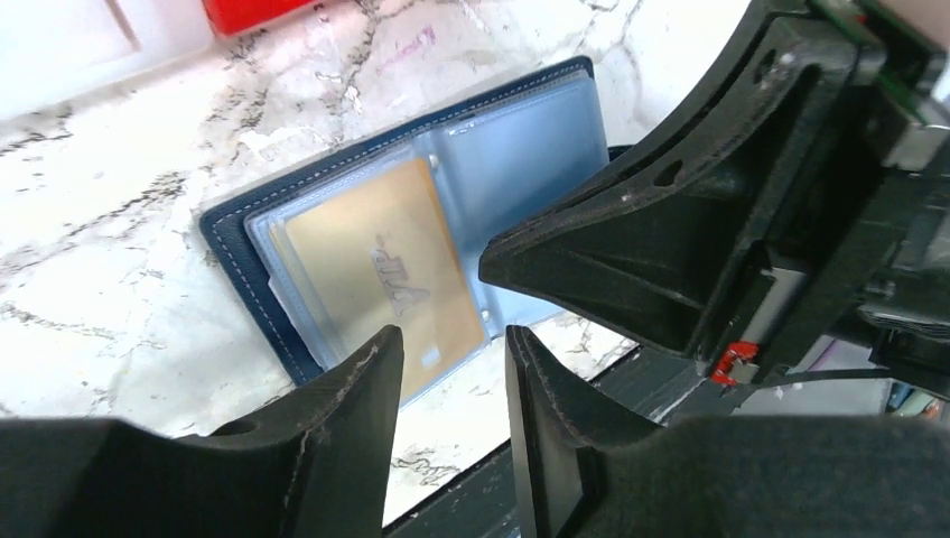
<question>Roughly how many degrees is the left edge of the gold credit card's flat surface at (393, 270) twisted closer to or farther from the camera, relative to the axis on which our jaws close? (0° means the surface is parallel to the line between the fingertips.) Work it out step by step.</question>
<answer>Normal (right, down, forward): [0.58, 0.25, -0.78]
Line between the fingertips: [1.00, 0.00, 0.00]
Result: 35° closer to the camera.</answer>
